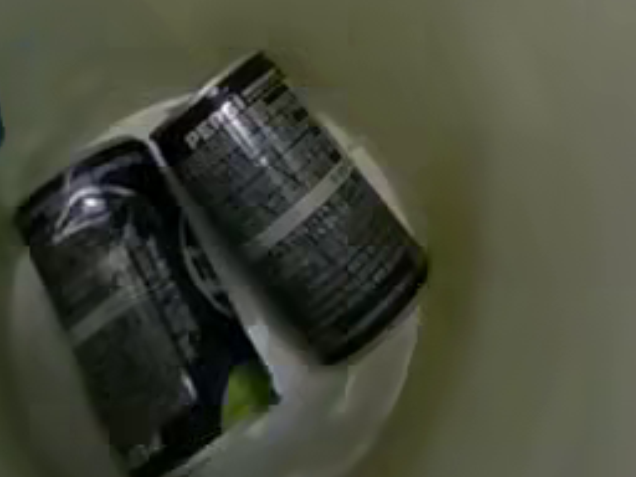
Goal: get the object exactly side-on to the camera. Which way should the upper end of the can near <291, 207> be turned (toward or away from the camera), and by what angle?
turn it away from the camera by 7 deg
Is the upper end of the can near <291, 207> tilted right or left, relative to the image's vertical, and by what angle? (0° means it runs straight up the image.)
left by 36 deg
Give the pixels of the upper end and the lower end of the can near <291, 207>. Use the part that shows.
<205, 88> and <382, 334>
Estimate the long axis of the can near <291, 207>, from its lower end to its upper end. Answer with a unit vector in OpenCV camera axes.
x=-0.61, y=-0.78, z=-0.15
